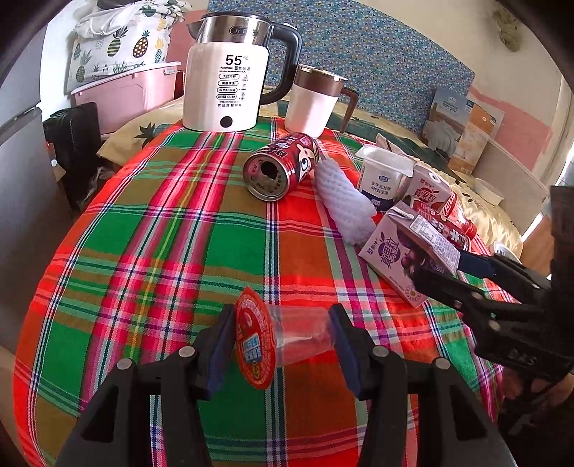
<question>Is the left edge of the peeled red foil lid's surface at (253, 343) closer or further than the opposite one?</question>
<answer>further</answer>
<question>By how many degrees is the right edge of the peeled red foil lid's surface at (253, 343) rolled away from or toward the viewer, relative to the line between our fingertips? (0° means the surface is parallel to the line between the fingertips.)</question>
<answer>51 deg toward</answer>
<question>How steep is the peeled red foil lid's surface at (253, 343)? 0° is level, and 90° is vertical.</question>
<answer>67 deg</answer>
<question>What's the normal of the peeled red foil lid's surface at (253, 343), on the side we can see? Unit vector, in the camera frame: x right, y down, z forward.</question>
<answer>[-0.76, -0.20, -0.62]</answer>
